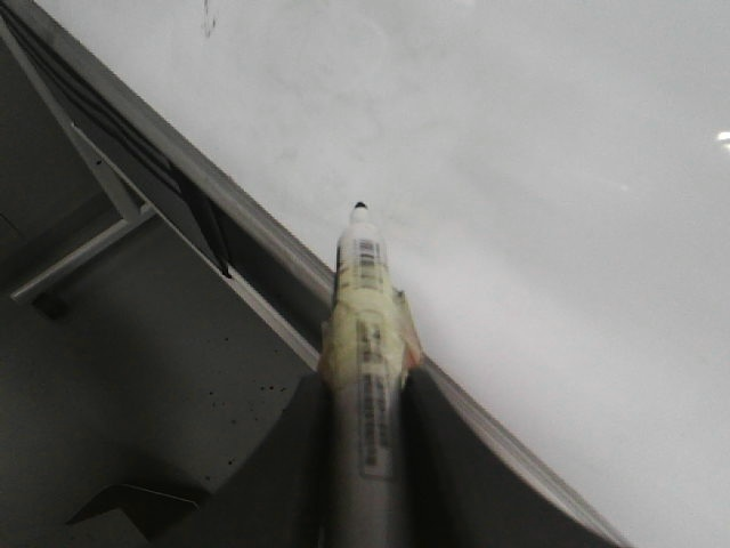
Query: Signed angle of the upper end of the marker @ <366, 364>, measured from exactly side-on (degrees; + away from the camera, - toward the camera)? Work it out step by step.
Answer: Ends: upper <361, 202>; lower <372, 546>
Axis, lower to upper (right, down, forward): x=-0.02, y=-0.56, z=0.83
Result: 52
